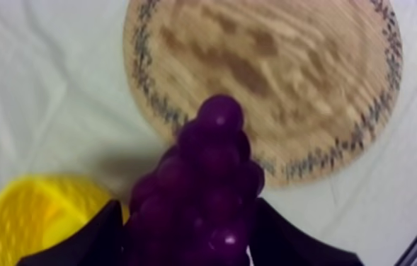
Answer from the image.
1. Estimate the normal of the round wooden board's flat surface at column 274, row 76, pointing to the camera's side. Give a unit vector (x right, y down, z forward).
(-0.10, 0.11, -0.99)
